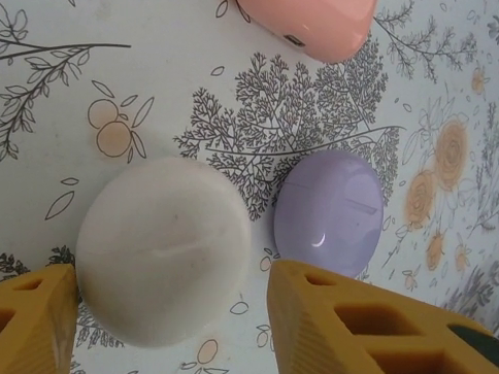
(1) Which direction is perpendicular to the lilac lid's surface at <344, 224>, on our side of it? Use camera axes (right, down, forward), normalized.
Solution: x=0.64, y=0.18, z=-0.75
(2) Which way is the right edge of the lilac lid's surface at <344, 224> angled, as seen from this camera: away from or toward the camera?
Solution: Away
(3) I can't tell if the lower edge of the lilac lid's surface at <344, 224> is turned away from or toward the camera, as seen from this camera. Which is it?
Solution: Away
